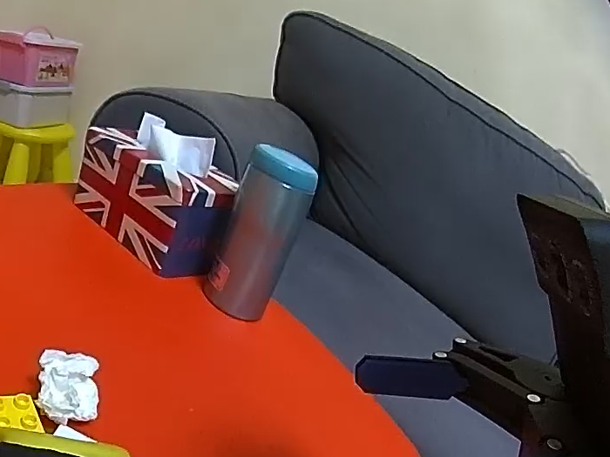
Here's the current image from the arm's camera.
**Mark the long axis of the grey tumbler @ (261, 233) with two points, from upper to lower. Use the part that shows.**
(290, 153) and (227, 313)

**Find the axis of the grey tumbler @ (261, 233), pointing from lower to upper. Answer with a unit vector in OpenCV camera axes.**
(0.42, -0.87, -0.25)

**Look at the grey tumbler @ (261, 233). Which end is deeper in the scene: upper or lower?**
Lower

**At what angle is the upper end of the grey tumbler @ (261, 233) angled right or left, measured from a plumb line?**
0°

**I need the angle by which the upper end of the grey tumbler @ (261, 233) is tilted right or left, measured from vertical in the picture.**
Right by 21°

